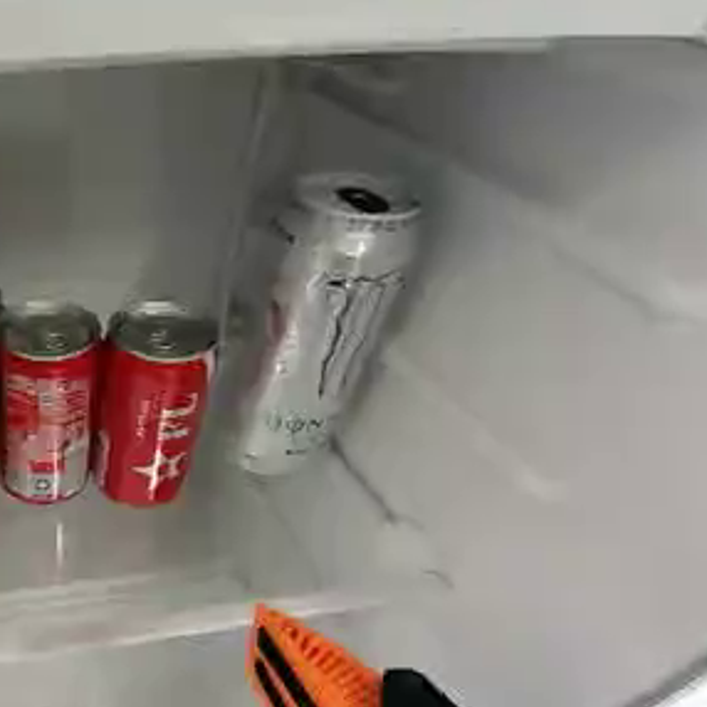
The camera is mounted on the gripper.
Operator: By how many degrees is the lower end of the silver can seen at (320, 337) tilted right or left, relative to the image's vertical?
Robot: 19 degrees left
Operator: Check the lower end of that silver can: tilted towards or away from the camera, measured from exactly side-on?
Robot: Away
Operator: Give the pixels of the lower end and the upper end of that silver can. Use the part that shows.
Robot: (273, 476) and (375, 175)
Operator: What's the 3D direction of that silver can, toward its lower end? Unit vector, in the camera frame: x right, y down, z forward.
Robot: [-0.26, 0.86, 0.44]
